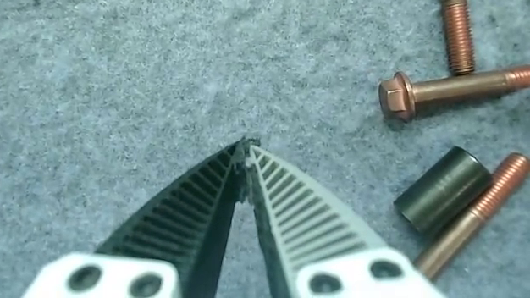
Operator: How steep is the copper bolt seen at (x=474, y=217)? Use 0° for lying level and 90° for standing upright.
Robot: 4 degrees
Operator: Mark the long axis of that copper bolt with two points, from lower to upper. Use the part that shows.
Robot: (x=422, y=273) and (x=528, y=159)
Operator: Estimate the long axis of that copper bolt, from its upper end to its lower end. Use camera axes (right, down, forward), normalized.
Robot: x=-0.68, y=0.72, z=0.10
